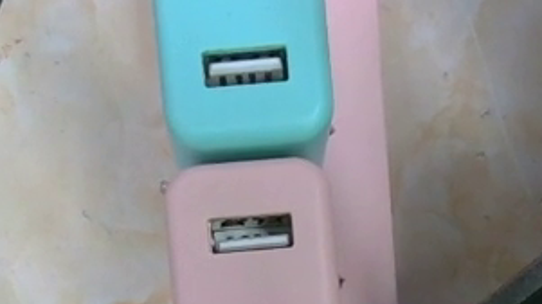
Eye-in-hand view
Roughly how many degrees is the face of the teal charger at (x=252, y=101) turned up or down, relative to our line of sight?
up by 18 deg
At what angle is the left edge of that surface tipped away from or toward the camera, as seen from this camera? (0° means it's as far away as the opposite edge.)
away from the camera by 3 deg
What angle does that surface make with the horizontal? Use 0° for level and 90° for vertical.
3 deg
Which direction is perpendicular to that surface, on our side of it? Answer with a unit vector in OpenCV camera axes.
(-0.03, -0.26, -0.97)
